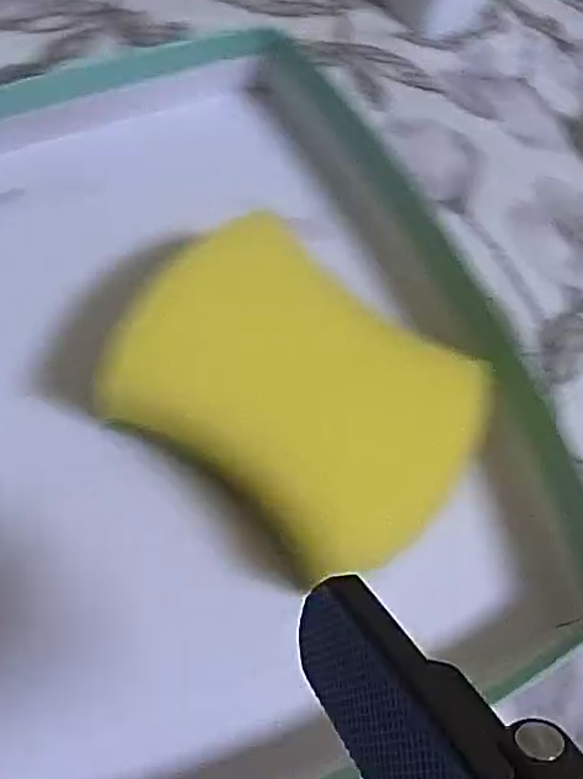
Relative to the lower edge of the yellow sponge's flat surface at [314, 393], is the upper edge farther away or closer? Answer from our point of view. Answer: farther away
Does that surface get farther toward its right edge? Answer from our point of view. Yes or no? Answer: yes
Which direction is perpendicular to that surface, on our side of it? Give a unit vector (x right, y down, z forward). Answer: [0.21, -0.42, -0.88]
